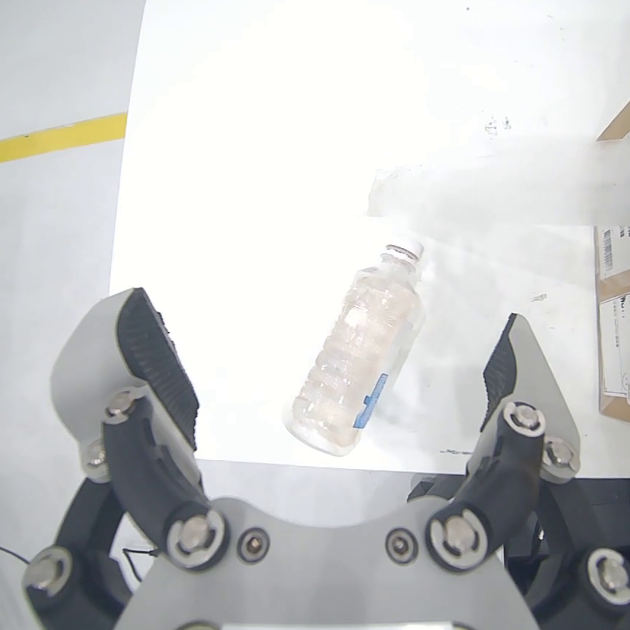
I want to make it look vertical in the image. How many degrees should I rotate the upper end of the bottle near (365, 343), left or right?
Turn it left by 26 deg.
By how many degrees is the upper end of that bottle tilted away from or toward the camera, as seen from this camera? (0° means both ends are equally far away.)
Away by 2 deg.
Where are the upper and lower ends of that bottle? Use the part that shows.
(415, 241) and (312, 448)
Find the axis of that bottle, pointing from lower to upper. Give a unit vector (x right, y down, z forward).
[0.46, -0.89, 0.04]
